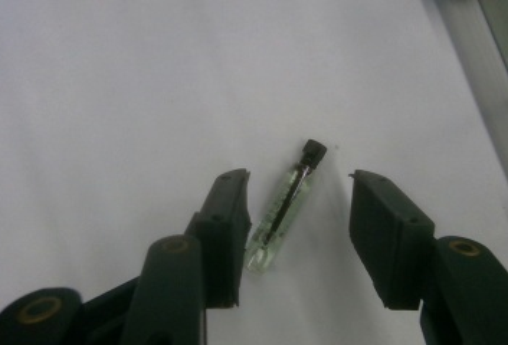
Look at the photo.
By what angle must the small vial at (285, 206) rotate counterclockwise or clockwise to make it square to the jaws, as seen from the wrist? turn it counterclockwise by 29 degrees
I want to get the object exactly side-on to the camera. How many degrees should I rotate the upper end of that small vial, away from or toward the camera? turn it away from the camera by 4 degrees
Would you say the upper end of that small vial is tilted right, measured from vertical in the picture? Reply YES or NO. YES
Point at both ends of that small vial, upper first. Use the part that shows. (318, 142) and (251, 271)
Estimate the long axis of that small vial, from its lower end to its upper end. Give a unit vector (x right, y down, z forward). (0.46, -0.89, -0.01)
